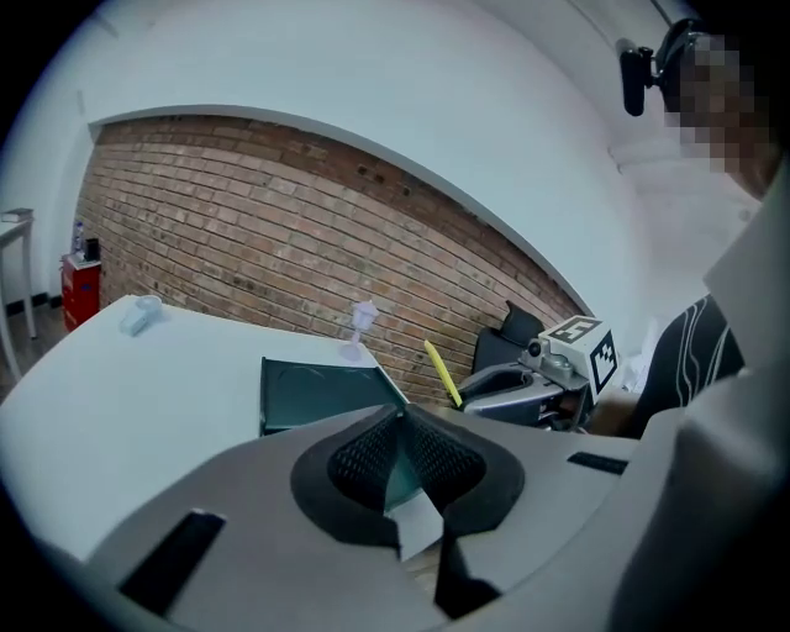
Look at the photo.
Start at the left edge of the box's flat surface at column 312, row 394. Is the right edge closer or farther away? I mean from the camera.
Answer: farther away
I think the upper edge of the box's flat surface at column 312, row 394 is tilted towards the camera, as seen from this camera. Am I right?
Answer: no
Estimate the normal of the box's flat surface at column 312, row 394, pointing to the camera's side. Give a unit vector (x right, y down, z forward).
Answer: [0.41, -0.88, -0.23]
